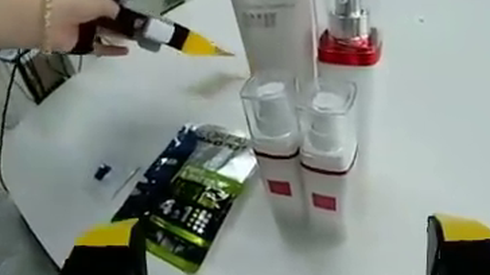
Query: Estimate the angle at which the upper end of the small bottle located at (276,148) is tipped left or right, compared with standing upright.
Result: 2 deg right
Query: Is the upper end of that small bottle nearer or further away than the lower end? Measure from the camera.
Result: Nearer
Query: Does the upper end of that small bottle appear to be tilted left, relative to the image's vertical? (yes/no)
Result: Yes
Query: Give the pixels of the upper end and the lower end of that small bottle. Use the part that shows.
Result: (263,72) and (290,224)
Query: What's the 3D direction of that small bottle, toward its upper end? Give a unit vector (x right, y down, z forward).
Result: x=-0.20, y=-0.81, z=-0.56
